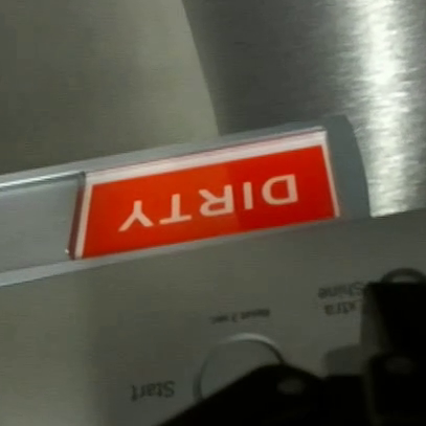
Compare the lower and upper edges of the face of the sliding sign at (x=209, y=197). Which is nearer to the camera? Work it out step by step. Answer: Normal (right, down, forward): [-0.18, -0.73, -0.66]
Result: lower
